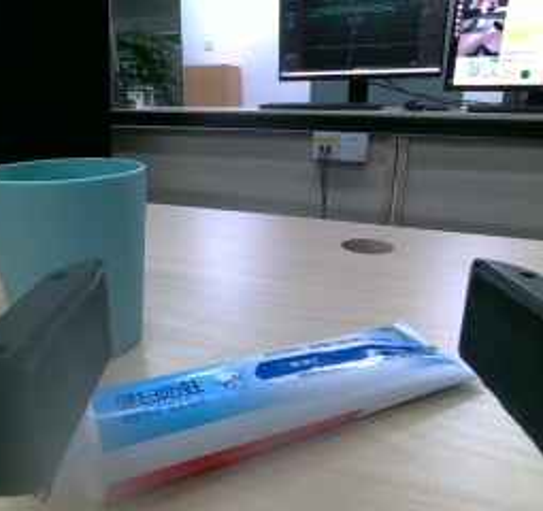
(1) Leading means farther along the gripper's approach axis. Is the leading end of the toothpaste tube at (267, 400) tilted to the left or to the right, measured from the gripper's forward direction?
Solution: right
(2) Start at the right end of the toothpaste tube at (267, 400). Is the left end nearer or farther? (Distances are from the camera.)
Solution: nearer
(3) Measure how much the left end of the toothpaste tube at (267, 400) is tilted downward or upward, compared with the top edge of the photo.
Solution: 17 degrees down
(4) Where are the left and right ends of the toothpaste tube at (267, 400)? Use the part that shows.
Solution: (65, 460) and (460, 342)
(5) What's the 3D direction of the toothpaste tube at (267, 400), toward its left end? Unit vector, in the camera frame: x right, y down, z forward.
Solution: (-0.84, 0.10, -0.53)
